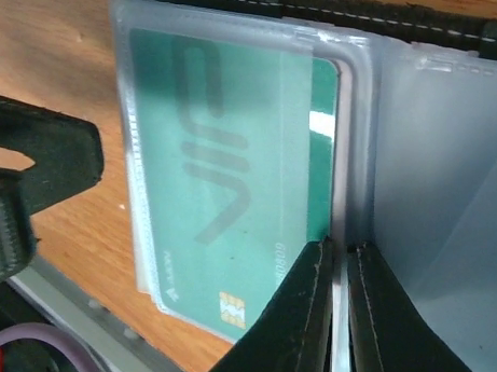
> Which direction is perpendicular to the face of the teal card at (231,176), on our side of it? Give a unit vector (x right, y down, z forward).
[-0.58, 0.43, -0.69]
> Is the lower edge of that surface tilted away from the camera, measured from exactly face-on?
yes
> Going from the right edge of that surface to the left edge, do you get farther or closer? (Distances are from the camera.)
farther
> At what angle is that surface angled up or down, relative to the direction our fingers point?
7° up
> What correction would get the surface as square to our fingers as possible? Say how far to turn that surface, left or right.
turn it 25° right
